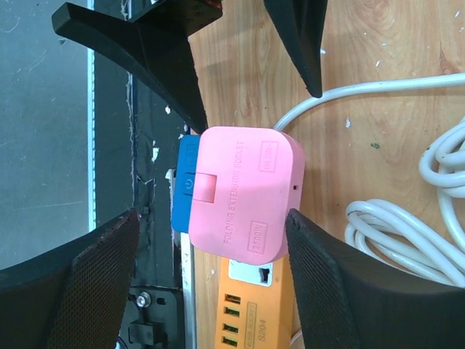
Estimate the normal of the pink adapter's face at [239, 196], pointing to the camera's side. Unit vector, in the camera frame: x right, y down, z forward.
[-0.48, -0.06, -0.87]
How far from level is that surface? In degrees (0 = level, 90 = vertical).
3 degrees
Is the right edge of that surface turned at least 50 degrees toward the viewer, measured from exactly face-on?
nope
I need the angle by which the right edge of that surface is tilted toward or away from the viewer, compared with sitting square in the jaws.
toward the viewer by 30 degrees
